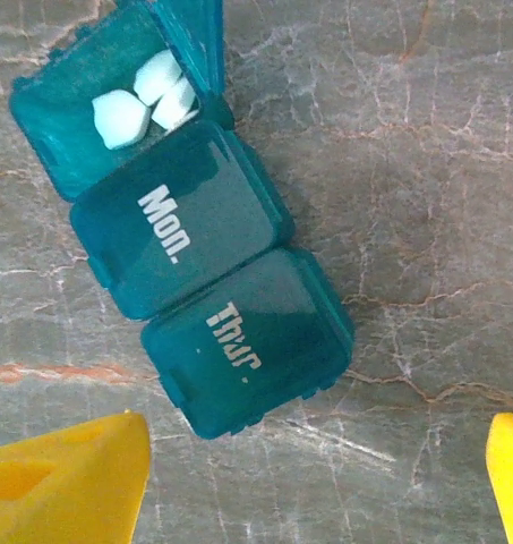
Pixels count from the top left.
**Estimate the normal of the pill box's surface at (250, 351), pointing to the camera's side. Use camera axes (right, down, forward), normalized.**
x=-0.27, y=0.14, z=-0.95

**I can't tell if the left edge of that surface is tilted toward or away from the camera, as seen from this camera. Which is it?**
away

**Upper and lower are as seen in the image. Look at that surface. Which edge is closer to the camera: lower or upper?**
upper

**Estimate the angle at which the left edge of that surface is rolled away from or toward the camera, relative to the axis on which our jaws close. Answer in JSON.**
{"direction": "away", "degrees": 8}

